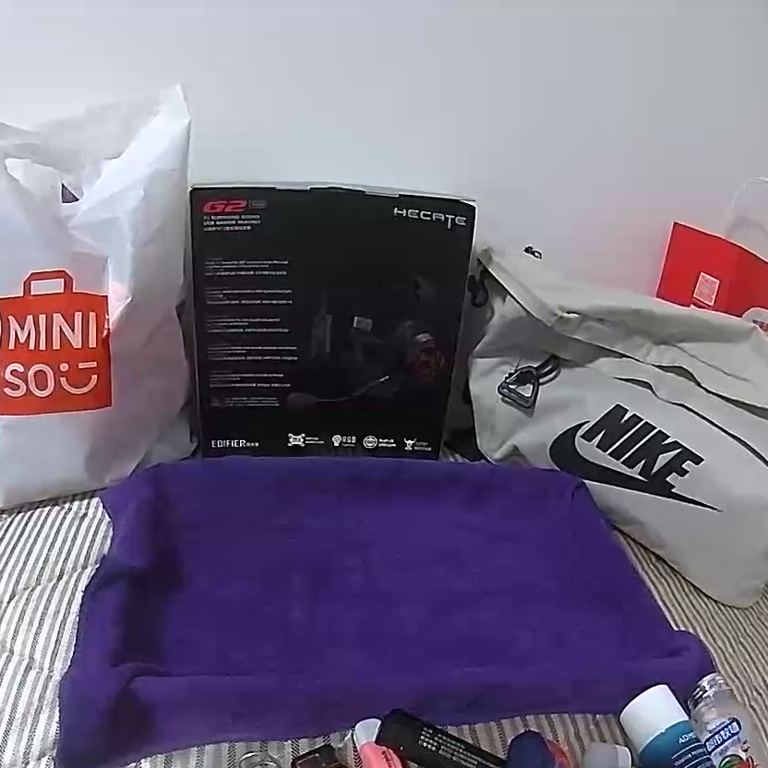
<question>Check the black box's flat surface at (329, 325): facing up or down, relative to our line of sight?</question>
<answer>Down.</answer>
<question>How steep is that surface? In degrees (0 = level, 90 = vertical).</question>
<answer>89°.</answer>
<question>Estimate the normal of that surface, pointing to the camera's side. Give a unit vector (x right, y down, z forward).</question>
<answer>(0.17, 0.35, -0.92)</answer>
